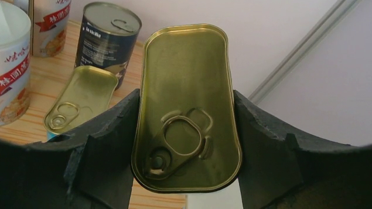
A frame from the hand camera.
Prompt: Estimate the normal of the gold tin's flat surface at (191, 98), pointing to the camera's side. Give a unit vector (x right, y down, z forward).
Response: (-0.12, -0.40, -0.91)

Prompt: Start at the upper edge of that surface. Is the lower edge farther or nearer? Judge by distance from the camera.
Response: Nearer.

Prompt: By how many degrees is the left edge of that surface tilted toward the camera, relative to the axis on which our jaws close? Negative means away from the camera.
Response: -7

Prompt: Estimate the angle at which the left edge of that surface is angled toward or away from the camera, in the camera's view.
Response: 6 deg away.

